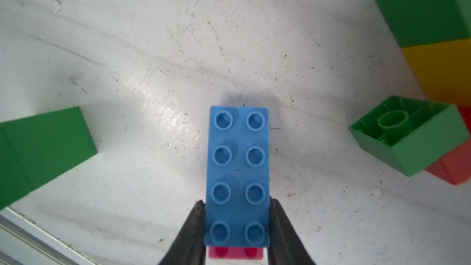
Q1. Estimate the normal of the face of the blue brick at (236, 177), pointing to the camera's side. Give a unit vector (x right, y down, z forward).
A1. [0.01, -0.08, -1.00]

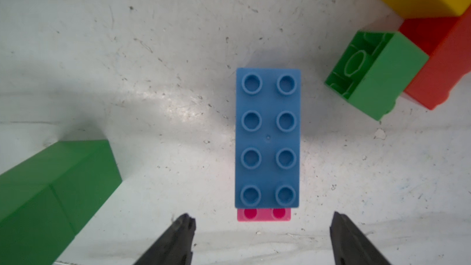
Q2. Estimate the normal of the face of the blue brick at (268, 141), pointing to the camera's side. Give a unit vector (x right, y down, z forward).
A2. [-0.08, 0.16, -0.98]

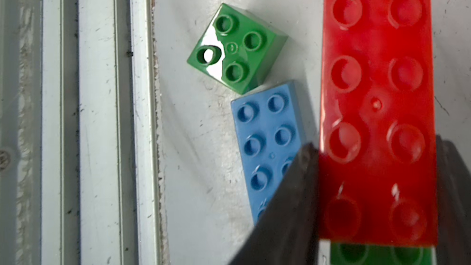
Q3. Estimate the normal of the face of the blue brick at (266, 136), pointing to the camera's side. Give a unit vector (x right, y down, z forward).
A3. [-0.26, 0.17, -0.95]

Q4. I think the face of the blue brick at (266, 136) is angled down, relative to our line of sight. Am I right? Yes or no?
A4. Yes.

